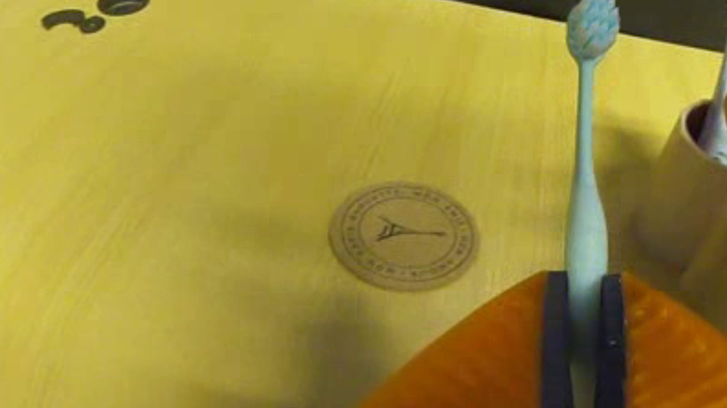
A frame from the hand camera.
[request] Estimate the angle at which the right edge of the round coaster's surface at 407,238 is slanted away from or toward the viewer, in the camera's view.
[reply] 3° away
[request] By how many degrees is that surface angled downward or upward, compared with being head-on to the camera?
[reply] 34° up
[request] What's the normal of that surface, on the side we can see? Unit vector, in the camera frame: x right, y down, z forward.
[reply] (0.00, -0.61, -0.79)
